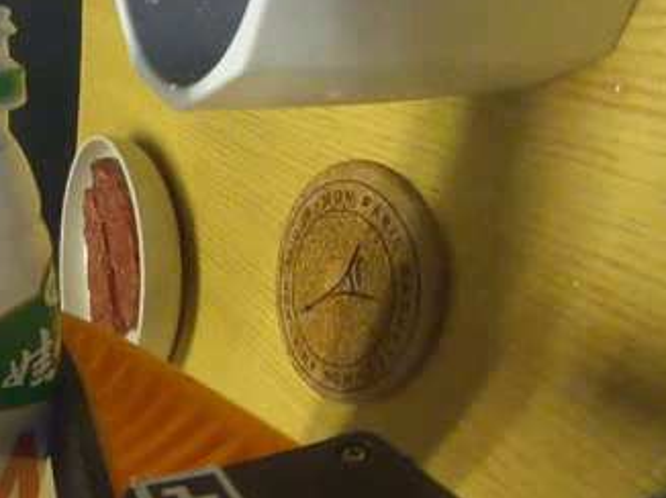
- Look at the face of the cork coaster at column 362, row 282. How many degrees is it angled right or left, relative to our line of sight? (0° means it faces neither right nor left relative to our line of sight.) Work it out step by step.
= Normal (right, down, forward): x=-0.80, y=0.11, z=-0.60
Result: 51 degrees left
